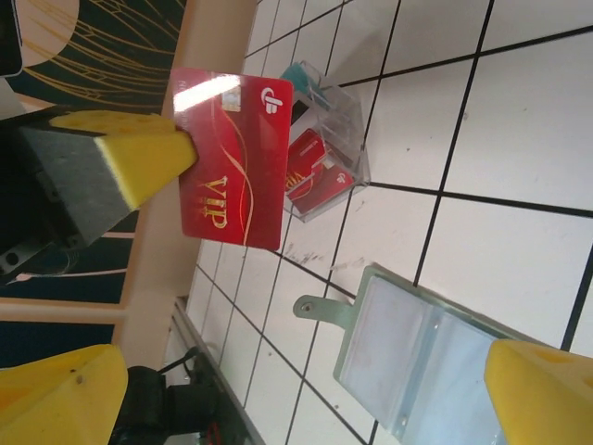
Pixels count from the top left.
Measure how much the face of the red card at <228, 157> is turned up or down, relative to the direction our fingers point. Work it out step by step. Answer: Normal (right, down, forward): [-0.25, 0.34, -0.90]
Fingers: [0.00, -0.44, 0.90]
Result: Up by 5°.
